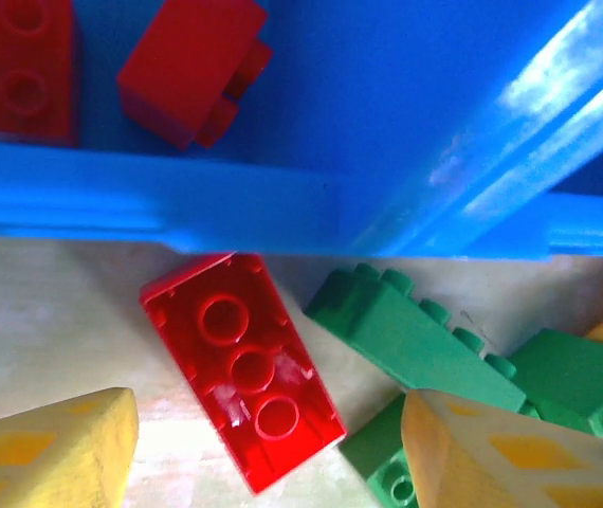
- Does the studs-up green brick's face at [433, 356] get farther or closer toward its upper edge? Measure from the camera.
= closer
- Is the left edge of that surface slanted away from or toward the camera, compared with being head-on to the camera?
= toward
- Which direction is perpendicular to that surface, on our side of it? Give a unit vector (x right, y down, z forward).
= (0.36, 0.09, -0.93)
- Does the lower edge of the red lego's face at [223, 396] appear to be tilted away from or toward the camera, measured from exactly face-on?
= away
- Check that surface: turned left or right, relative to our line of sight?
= right
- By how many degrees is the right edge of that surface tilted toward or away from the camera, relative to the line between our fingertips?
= away by 15°
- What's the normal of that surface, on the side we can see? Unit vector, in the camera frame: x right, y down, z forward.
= (0.33, 0.08, -0.94)
